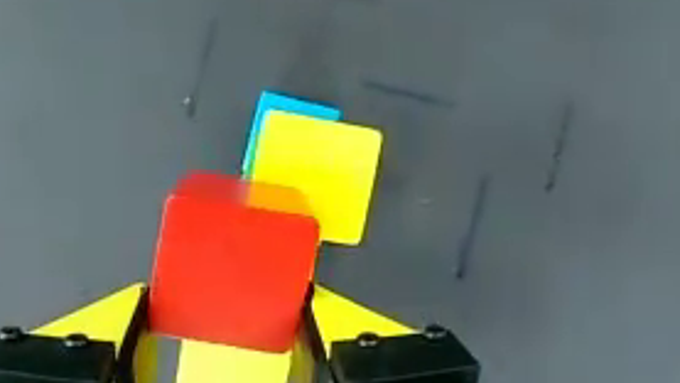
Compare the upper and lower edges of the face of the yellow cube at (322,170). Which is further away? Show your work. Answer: Normal (right, down, forward): (0.04, 0.18, -0.98)
Result: Lower.
